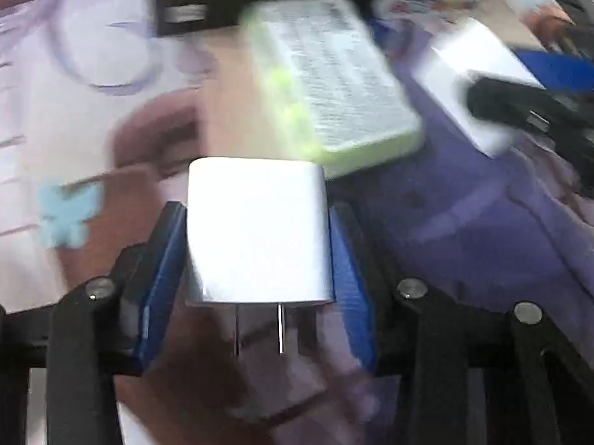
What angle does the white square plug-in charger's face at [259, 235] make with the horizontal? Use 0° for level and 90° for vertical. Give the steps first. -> Normal (right, down, forward): x=0.20, y=-0.24, z=-0.95
Up: x=0.24, y=-0.28, z=-0.93
Result: 3 degrees
